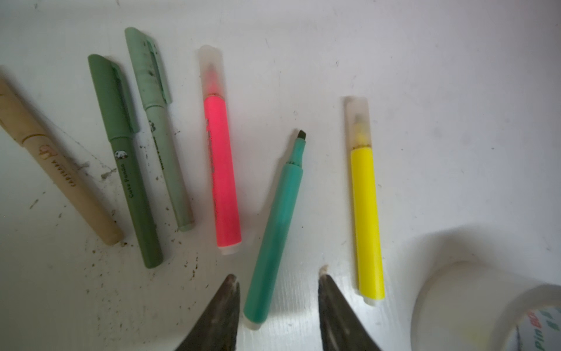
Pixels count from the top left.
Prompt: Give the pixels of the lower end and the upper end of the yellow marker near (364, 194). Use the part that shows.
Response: (371, 303) and (357, 95)

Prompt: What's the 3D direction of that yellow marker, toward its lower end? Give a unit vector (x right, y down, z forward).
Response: [0.01, 0.99, -0.14]

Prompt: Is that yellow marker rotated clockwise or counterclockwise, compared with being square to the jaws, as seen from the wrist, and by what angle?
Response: 1° counterclockwise

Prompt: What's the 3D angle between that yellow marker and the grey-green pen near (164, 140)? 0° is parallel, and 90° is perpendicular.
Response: 17°

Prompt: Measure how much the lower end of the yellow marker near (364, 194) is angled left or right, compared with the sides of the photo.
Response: 4° right

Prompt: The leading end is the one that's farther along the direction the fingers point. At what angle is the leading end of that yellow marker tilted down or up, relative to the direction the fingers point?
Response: 55° up

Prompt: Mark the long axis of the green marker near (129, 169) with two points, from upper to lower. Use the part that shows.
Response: (102, 55) and (153, 267)

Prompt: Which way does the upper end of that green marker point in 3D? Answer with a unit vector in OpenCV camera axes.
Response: [-0.31, -0.95, 0.08]

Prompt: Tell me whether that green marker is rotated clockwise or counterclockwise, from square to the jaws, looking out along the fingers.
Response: counterclockwise

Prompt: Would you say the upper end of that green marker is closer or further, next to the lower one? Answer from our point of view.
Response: further

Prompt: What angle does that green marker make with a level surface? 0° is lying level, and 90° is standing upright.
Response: 1°

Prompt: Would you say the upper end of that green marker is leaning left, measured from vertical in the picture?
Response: yes

